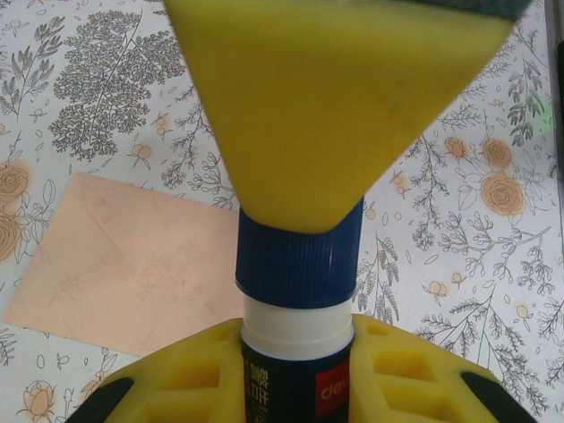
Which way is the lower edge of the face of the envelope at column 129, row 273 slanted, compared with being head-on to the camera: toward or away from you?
Toward me
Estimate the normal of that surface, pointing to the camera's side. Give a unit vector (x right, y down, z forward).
(0.07, -0.33, -0.94)
